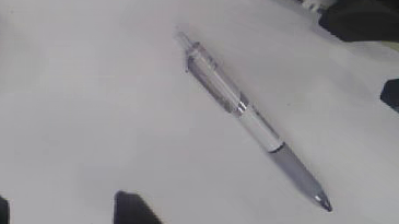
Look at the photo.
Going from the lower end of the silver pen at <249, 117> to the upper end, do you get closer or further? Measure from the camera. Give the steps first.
Ends: upper <174, 35>; lower <332, 209>
Axis, lower to upper (right, down, forward): (-0.63, -0.73, -0.25)
Result: closer
